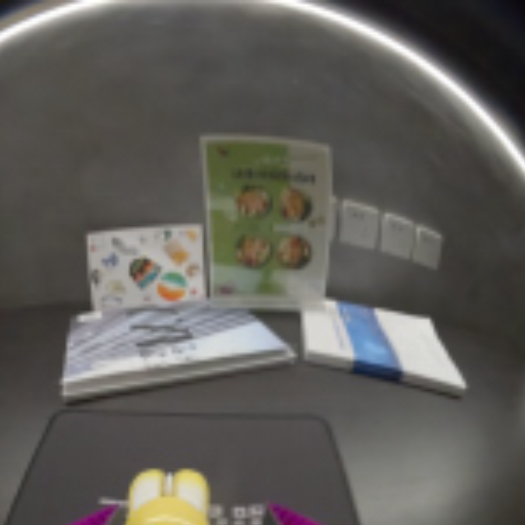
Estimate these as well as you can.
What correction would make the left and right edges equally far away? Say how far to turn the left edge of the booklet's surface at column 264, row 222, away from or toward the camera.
turn it away from the camera by 10°
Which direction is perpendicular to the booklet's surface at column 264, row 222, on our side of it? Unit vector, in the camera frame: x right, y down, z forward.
(0.15, 0.24, -0.96)
